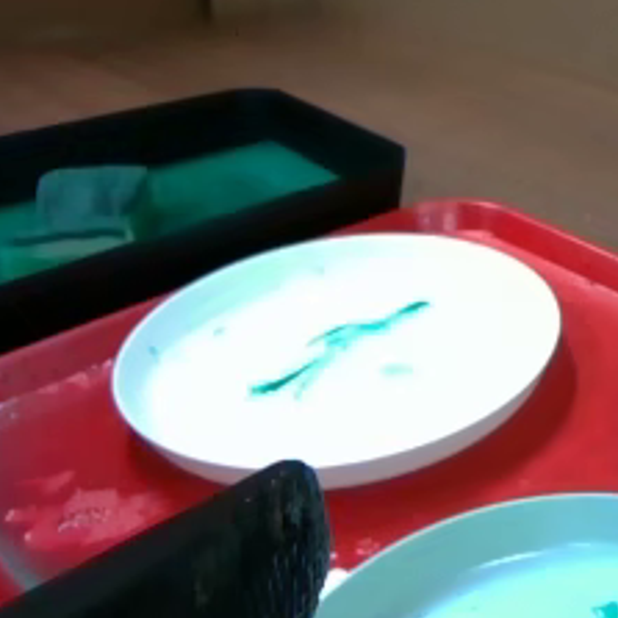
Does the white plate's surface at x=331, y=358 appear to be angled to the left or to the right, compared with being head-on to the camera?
Left.
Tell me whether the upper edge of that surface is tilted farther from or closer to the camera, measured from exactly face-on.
Farther.
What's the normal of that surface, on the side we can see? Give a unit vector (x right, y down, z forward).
x=-0.14, y=-0.84, z=-0.52
